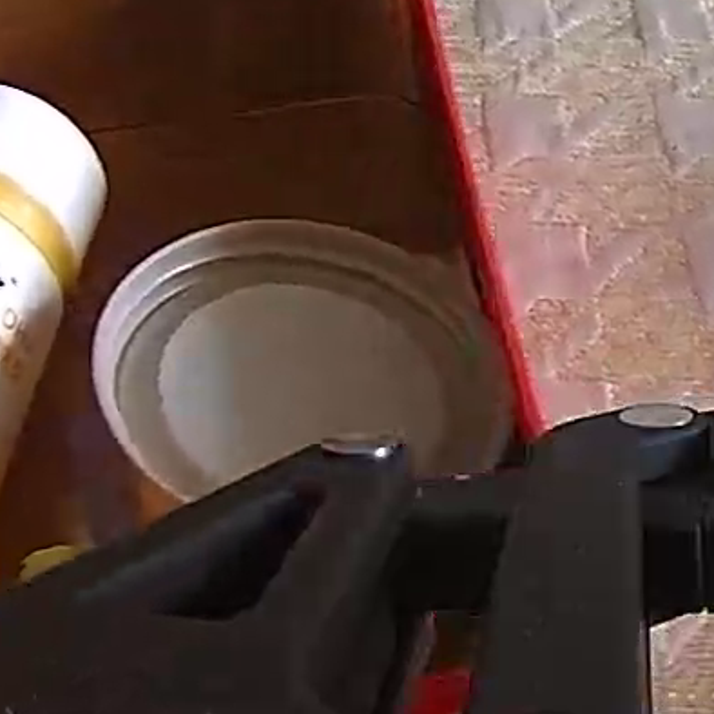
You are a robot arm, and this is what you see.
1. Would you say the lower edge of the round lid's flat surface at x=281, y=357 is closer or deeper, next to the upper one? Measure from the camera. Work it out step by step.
Normal (right, down, forward): x=0.03, y=-0.62, z=-0.79
Result: Closer.
